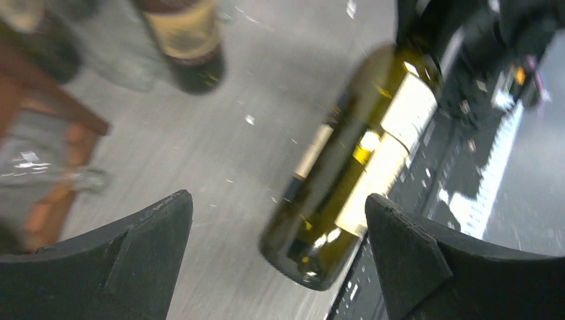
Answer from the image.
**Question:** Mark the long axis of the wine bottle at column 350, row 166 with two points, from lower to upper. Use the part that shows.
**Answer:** column 286, row 276 and column 418, row 46

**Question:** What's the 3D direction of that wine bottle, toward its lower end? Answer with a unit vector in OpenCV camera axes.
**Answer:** [-0.50, 0.87, -0.01]

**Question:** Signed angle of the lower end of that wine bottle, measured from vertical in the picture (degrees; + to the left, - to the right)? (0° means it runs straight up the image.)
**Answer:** 30

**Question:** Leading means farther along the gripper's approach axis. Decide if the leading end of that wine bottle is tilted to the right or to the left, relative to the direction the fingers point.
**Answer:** Right

